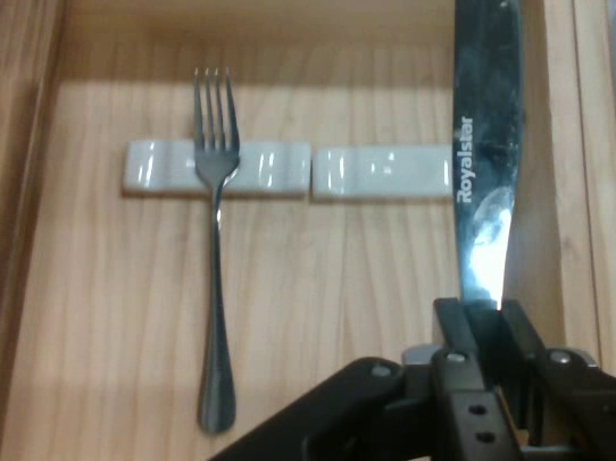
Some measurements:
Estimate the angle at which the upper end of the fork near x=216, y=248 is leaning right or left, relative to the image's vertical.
0 deg
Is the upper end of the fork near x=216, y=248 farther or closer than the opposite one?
farther
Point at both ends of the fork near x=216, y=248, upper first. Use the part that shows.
x=215, y=69 and x=215, y=433
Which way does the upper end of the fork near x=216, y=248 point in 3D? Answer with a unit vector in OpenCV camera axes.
x=-0.04, y=-0.97, z=0.23
